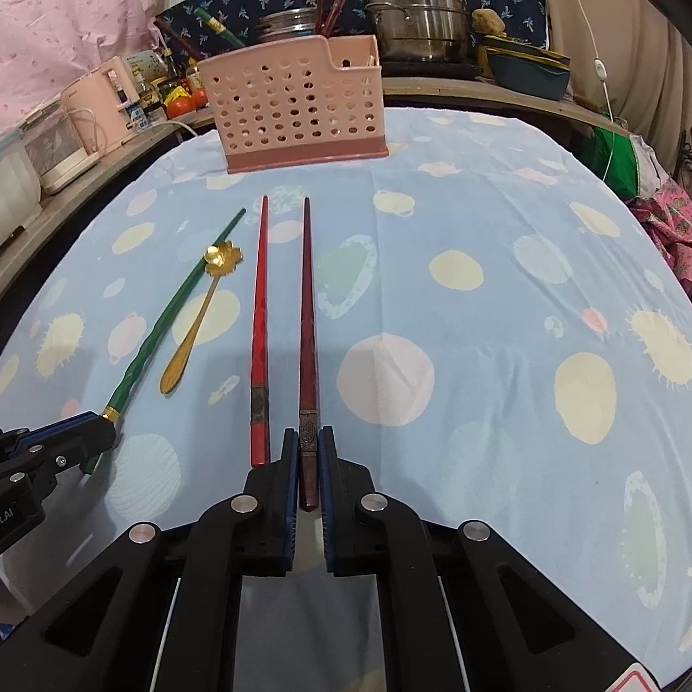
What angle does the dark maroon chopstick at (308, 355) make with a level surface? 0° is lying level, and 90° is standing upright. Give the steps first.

Ends: lower (309, 512); upper (307, 197)
Axis, upper to lower (right, down, forward): [0.08, 0.75, -0.65]
Up: [-0.09, -0.59, -0.80]
Result: 4 degrees

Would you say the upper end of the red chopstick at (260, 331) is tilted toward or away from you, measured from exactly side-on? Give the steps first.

Ends: upper (265, 196); lower (260, 467)
Axis, lower to upper (right, down, forward): [-0.15, -0.78, 0.61]
Result: away from me

